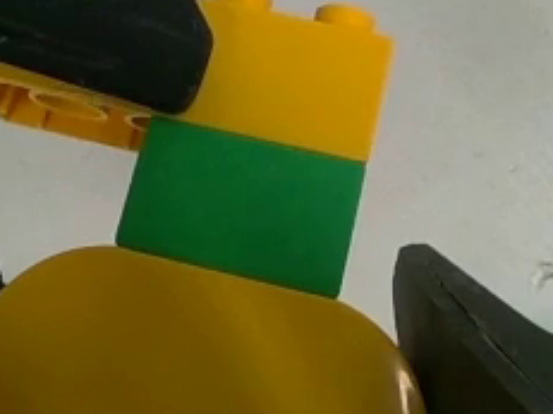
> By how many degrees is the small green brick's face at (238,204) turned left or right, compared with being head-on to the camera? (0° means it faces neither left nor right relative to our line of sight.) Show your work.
Normal (right, down, forward): x=0.04, y=-0.15, z=-0.99
Result: 0 deg.
